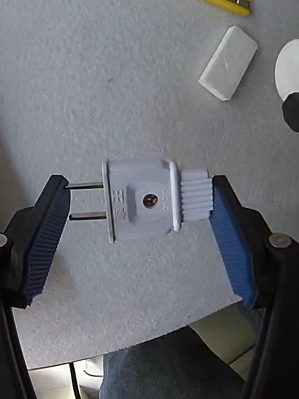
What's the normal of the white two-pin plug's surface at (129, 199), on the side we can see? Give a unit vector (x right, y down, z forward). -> x=0.17, y=0.29, z=-0.94
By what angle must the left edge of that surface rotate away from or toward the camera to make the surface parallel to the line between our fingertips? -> turn it away from the camera by 7 deg
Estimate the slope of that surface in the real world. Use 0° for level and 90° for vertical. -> 6 deg
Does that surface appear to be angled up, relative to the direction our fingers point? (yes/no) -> yes
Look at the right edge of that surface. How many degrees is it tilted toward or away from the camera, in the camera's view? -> away from the camera by 7 deg
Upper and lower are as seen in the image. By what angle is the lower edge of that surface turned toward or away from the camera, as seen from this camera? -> away from the camera by 17 deg
